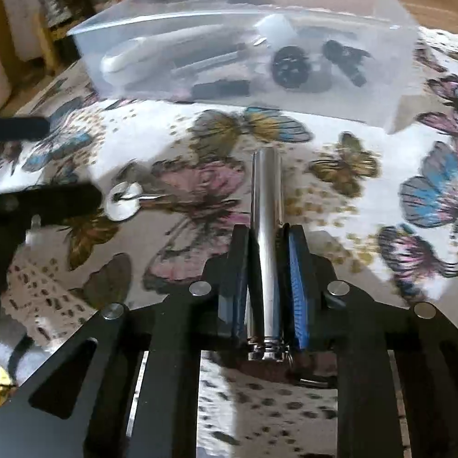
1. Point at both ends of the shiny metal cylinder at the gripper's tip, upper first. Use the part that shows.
(x=269, y=147) and (x=262, y=360)
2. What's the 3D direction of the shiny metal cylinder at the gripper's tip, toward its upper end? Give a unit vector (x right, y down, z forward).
x=0.11, y=-0.83, z=0.54
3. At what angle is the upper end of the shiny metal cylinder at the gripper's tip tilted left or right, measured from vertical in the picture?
2° right
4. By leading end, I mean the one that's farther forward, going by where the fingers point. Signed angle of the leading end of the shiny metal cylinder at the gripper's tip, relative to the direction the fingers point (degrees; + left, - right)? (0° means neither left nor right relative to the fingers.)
-2
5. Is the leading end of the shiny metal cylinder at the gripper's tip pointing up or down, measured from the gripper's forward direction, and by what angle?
29° up
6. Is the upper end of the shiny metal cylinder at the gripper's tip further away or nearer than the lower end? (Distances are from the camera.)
further away
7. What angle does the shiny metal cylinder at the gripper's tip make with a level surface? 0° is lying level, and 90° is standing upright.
4°
